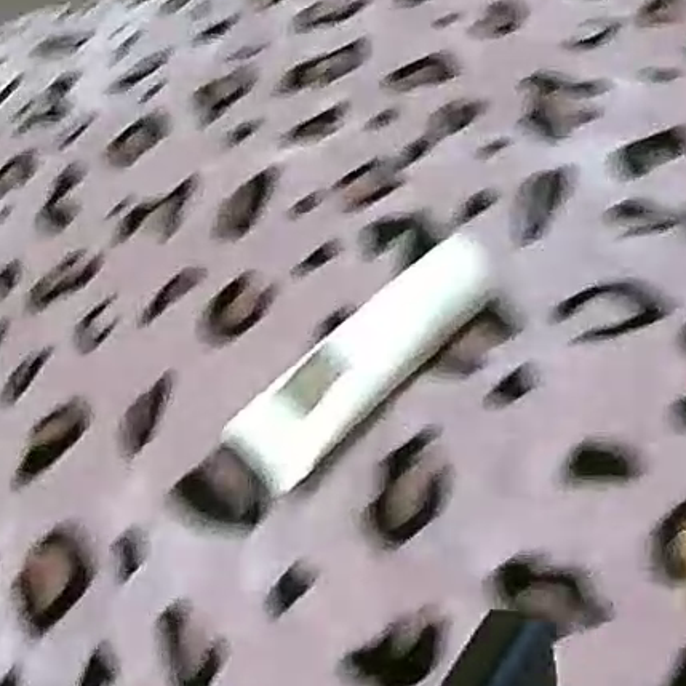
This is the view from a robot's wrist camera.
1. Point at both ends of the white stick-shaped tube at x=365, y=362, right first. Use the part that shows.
x=488, y=253 and x=247, y=476
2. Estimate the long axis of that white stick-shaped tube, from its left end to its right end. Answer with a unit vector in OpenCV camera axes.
x=0.75, y=-0.65, z=0.14
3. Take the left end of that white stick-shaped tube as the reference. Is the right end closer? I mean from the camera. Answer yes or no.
no
